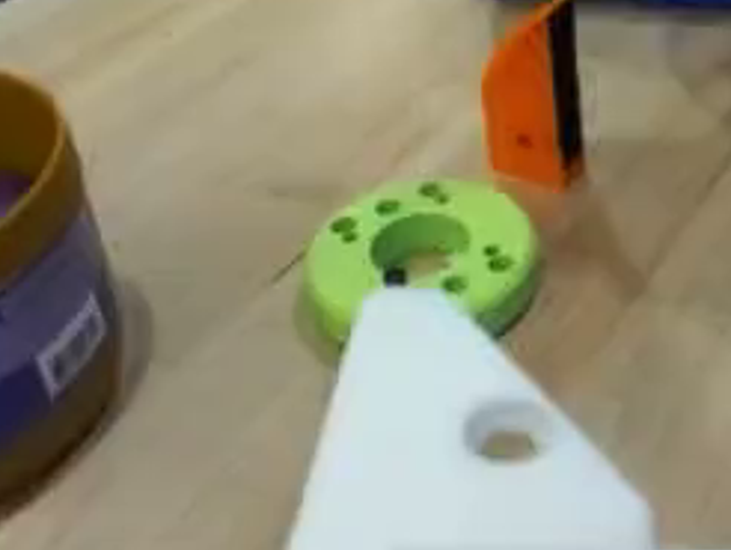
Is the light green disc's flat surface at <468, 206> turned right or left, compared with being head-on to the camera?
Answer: left
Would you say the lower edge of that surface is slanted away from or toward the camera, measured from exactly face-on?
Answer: toward the camera
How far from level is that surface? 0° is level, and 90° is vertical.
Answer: 0 degrees
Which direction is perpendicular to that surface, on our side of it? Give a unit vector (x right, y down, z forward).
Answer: x=-0.18, y=-0.74, z=-0.64
